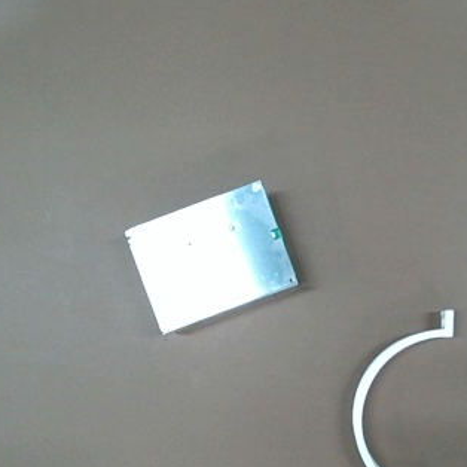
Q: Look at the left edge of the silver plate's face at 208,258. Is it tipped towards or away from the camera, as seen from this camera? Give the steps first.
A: Normal (right, down, forward): x=-0.15, y=-0.13, z=-0.98
Result: Away
